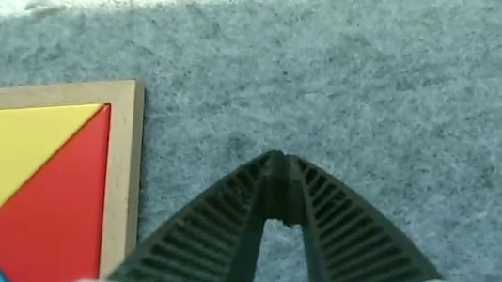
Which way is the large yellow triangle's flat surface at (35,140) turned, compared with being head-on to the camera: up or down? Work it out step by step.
Normal (right, down, forward): x=-0.19, y=-0.13, z=-0.97
Result: up
